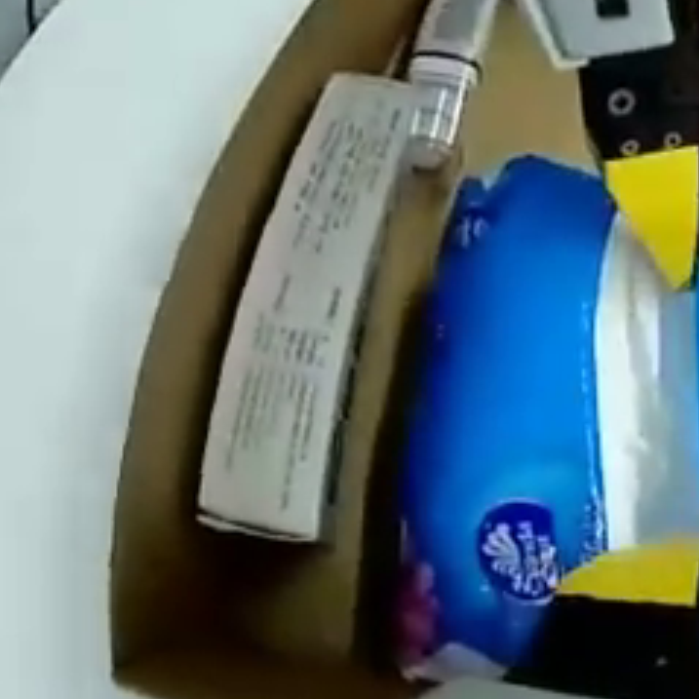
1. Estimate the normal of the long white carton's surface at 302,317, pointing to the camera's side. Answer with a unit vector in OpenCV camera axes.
[-0.03, -0.31, -0.95]
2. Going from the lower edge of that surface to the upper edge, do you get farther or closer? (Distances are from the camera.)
Farther
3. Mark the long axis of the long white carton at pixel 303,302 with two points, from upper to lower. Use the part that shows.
380,73 and 264,540
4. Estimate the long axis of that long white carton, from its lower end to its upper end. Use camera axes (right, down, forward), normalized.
[0.21, -0.93, 0.30]
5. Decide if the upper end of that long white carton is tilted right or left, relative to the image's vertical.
Right
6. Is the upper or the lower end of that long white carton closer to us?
Lower
